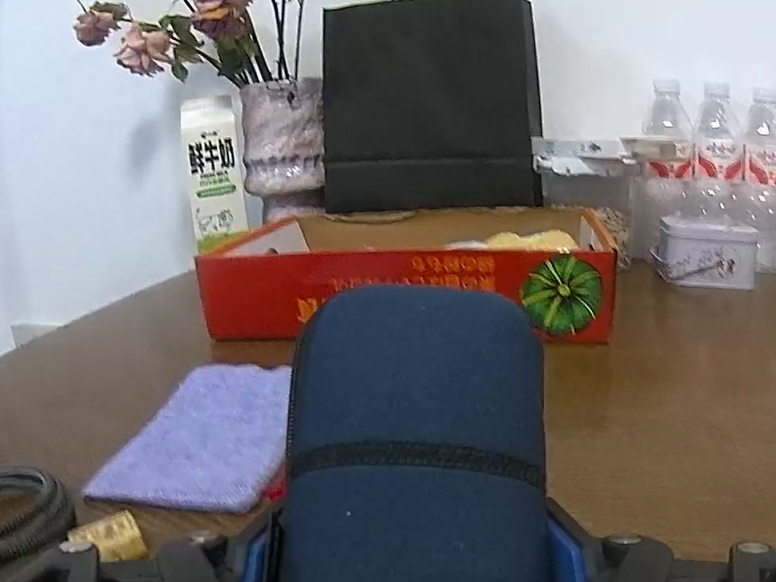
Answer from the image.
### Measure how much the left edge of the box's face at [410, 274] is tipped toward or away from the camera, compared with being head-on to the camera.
11° away from the camera

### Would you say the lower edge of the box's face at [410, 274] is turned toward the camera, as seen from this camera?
no

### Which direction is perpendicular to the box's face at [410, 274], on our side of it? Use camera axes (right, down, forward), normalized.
(-0.22, 0.30, -0.93)

